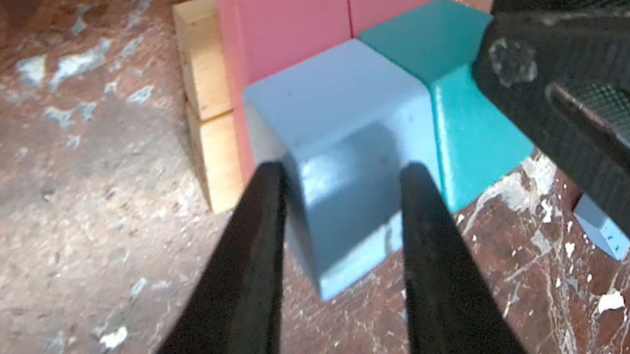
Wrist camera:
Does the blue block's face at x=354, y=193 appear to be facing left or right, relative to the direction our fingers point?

right

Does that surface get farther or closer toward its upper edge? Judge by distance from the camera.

closer

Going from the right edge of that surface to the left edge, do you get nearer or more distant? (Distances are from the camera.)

nearer

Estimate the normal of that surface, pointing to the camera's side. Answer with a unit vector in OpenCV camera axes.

(0.46, 0.45, -0.76)

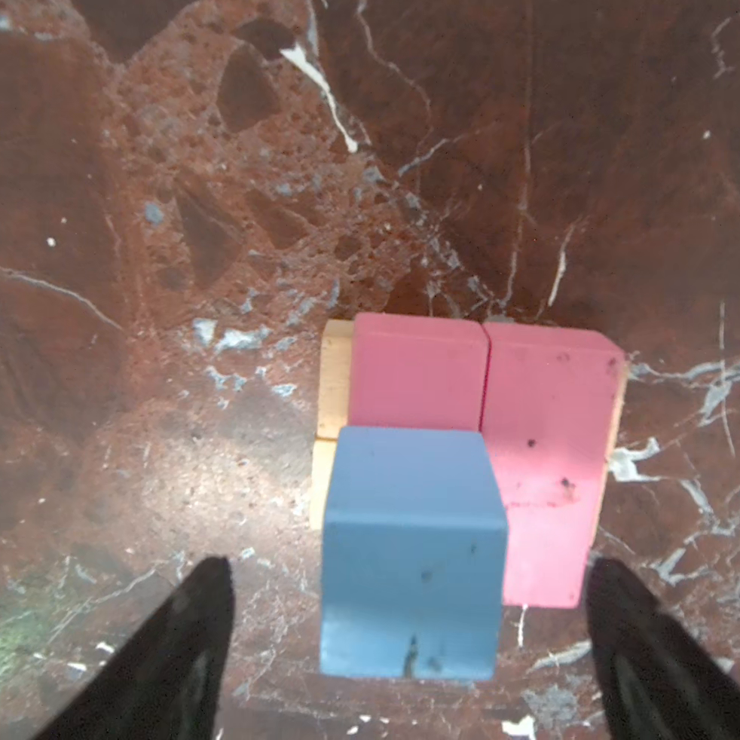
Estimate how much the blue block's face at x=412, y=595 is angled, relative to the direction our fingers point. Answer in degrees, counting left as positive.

-1

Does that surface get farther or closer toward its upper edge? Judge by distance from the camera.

closer

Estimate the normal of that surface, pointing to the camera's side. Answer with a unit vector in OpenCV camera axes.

(-0.03, 0.34, -0.94)

